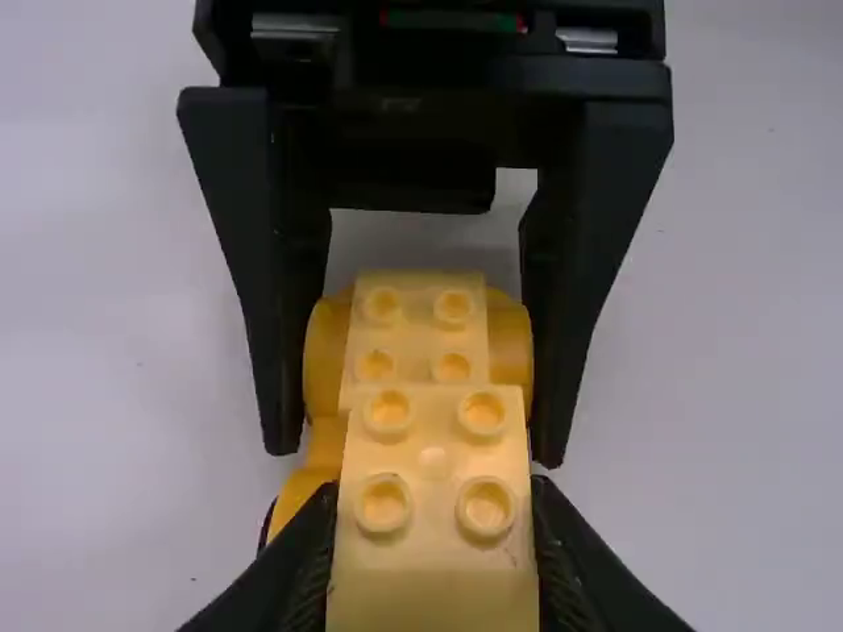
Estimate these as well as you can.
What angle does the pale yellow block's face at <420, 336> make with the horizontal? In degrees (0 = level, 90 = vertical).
7 deg
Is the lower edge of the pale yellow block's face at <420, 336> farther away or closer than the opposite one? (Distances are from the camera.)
closer
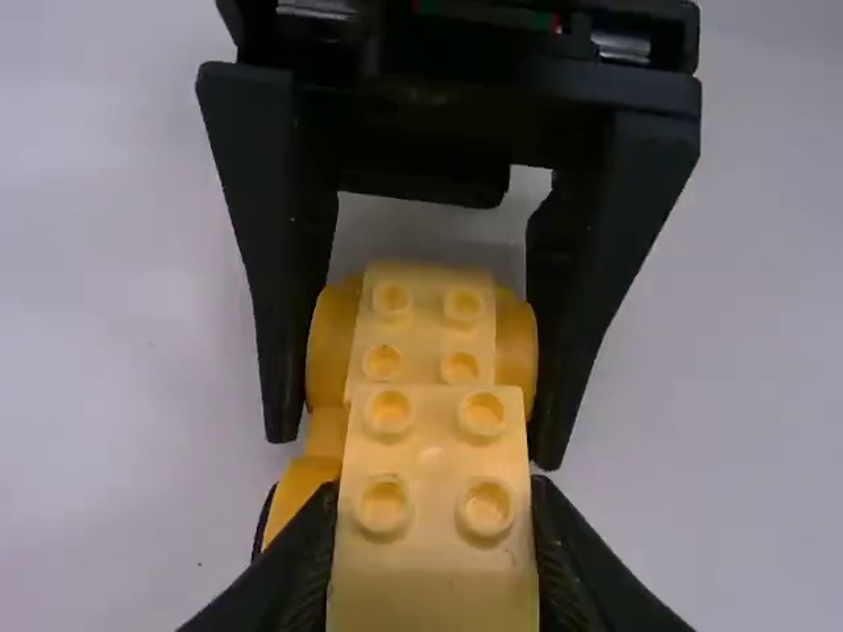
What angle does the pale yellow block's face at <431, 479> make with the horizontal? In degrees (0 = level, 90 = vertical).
6 deg
